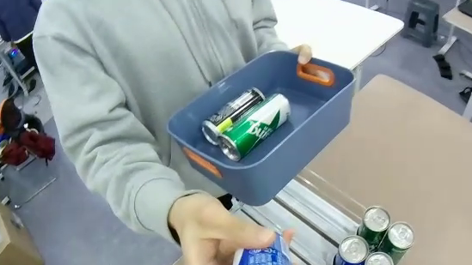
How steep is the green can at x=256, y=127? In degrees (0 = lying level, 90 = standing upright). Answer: 1 degree
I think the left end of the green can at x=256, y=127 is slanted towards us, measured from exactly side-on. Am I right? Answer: Yes
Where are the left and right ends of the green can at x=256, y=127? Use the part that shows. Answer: x=224, y=154 and x=288, y=100
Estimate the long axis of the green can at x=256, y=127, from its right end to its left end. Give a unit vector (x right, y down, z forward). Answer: (-0.70, 0.58, -0.42)
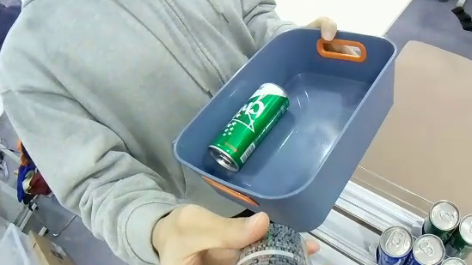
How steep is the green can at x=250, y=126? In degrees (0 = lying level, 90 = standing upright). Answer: 3 degrees
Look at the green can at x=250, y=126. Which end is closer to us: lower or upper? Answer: Lower
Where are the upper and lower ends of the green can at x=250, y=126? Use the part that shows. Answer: x=281, y=88 and x=219, y=164
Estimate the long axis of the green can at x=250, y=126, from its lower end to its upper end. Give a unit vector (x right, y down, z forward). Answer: (0.58, -0.72, 0.38)
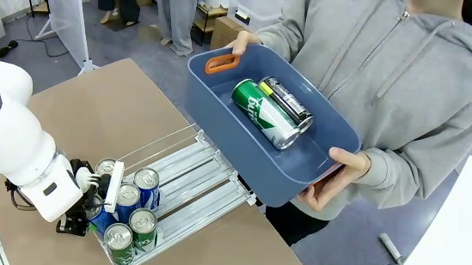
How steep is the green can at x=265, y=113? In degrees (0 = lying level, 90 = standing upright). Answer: 4 degrees
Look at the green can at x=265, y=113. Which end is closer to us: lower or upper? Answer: Lower
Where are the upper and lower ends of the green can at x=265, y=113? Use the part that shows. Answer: x=237, y=84 and x=292, y=143
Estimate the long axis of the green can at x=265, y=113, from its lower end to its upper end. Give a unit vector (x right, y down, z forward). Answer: (-0.62, -0.72, 0.31)
